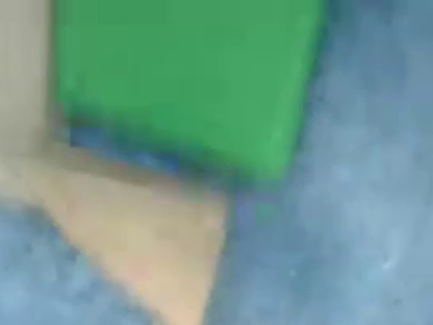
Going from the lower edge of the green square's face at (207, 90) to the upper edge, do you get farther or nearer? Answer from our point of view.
Nearer

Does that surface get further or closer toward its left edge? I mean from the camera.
Further

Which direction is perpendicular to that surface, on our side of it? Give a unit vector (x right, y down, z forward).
(-0.34, 0.34, -0.87)

